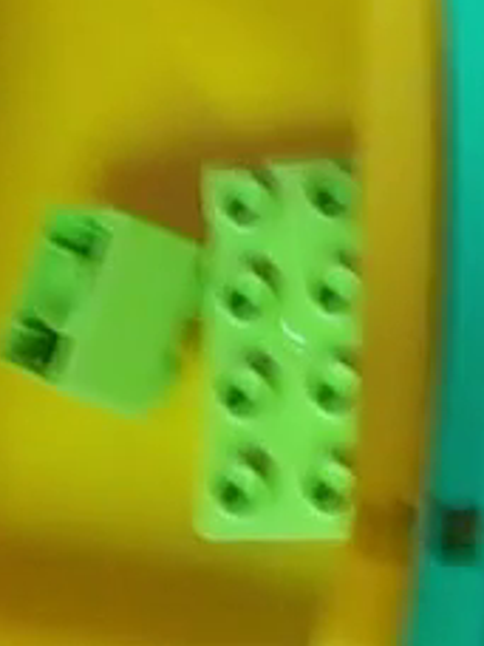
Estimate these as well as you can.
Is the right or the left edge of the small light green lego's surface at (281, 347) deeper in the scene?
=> The left edge
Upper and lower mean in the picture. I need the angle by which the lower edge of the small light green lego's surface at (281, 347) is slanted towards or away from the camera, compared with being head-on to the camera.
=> Towards the camera by 6°
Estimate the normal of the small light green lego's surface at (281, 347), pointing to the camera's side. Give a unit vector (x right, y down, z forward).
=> x=-0.28, y=-0.12, z=-0.95
